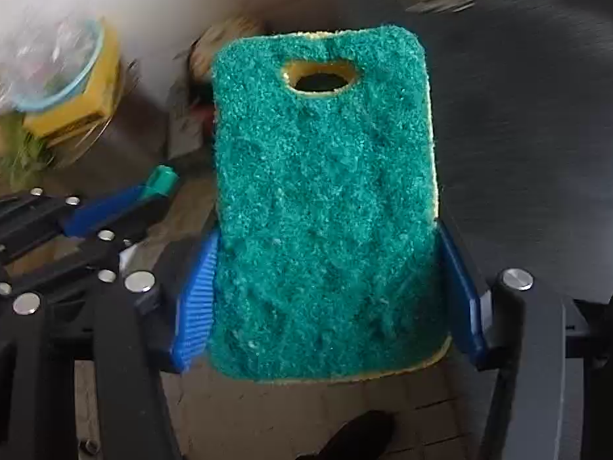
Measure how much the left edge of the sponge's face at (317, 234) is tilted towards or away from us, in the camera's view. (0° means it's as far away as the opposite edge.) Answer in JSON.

{"direction": "away", "degrees": 2}

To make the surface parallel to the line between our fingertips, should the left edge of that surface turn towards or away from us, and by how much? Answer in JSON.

{"turn": "none", "degrees": 0}

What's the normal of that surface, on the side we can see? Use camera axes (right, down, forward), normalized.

x=-0.06, y=-0.01, z=-1.00

